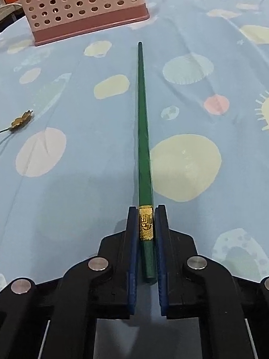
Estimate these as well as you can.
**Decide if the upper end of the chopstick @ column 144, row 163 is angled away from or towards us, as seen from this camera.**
Away.

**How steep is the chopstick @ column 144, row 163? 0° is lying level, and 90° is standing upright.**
4 deg.

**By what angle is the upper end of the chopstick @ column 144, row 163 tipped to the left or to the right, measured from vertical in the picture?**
Left by 2 deg.

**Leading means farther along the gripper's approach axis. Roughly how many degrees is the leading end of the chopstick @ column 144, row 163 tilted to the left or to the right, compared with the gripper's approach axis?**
Left by 3 deg.

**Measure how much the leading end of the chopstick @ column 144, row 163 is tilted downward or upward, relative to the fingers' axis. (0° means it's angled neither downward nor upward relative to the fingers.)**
Up by 31 deg.

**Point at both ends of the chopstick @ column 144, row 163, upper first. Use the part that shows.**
column 139, row 42 and column 149, row 284

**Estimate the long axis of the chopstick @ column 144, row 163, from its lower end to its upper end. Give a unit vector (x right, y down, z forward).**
(-0.01, -0.79, 0.62)

